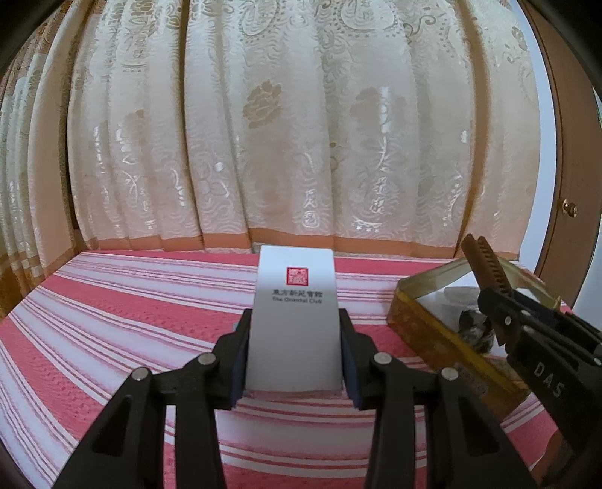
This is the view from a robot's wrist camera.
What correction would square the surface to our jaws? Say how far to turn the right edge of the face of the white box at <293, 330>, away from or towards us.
Turn it towards us by 5°
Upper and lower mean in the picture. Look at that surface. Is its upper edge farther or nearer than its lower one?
Farther
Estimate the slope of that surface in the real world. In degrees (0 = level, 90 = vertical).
28°
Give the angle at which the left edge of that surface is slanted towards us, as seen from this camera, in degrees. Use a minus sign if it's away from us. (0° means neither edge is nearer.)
6
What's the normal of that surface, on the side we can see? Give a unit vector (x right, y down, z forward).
(0.12, -0.64, -0.76)
